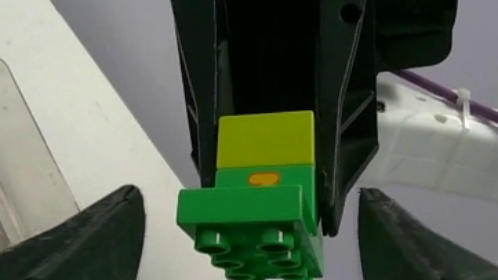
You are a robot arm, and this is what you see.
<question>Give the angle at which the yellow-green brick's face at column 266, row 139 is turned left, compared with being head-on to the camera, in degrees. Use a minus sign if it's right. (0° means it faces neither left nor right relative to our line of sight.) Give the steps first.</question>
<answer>Normal (right, down, forward): x=-0.18, y=-0.47, z=-0.87
Result: 10</answer>
